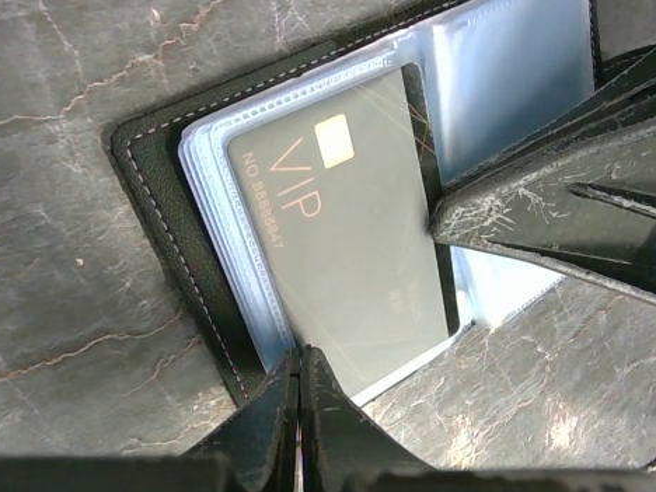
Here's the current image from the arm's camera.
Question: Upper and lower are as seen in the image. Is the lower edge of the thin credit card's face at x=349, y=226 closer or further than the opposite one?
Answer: Further.

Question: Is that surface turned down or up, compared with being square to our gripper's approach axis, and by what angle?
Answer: Up by 28°.

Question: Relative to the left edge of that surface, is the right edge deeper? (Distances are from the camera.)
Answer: Yep.

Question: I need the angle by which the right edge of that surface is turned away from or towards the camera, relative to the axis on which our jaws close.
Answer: Away from the camera by 29°.

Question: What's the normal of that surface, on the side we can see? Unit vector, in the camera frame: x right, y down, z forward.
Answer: x=0.52, y=0.25, z=-0.82

